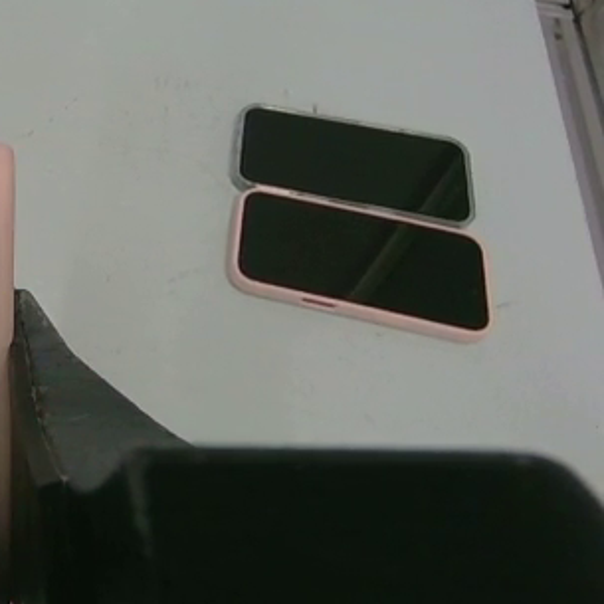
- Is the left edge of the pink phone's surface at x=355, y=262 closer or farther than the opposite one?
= closer
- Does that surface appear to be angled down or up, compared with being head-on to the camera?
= up
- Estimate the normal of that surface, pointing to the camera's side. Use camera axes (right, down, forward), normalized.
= (0.31, -0.47, -0.83)
